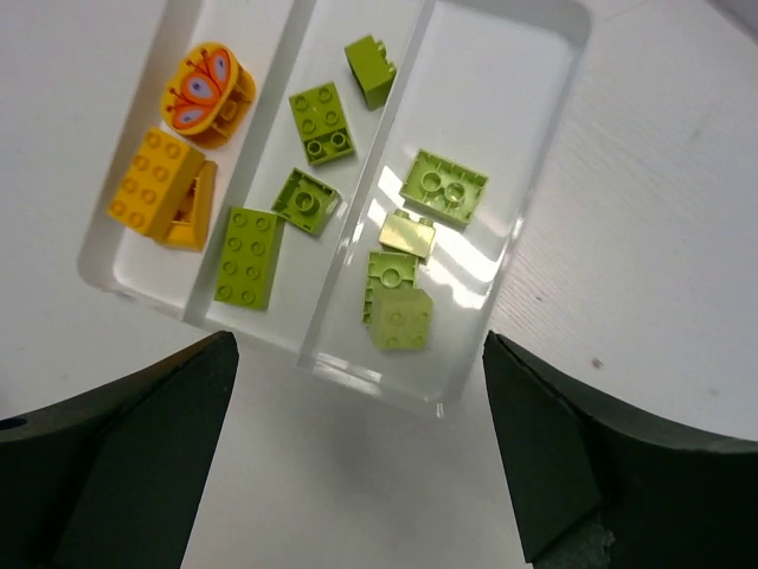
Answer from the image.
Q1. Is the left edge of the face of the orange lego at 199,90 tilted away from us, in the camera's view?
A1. Yep.

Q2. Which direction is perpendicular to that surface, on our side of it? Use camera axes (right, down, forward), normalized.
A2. x=-0.08, y=-0.04, z=-1.00

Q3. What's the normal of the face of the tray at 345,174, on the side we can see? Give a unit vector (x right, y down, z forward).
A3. x=-0.10, y=-0.03, z=-0.99

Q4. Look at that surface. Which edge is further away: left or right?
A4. Left.

